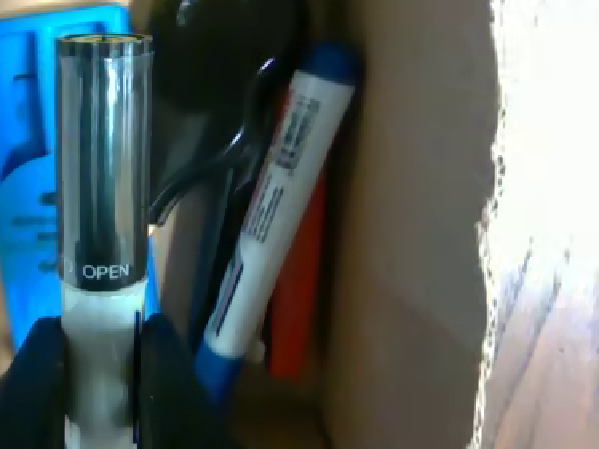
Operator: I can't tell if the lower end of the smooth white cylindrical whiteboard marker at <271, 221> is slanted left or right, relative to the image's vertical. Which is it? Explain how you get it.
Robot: Ends: lower <204, 395>; upper <337, 45>
Result: Left
